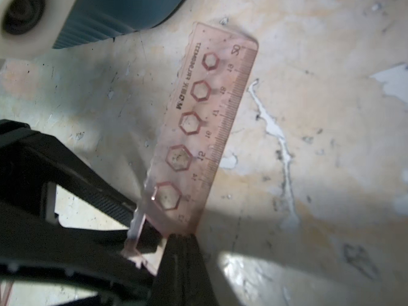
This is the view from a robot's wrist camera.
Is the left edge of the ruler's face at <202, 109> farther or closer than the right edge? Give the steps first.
Normal (right, down, forward): x=-0.46, y=-0.02, z=-0.89
Result: farther

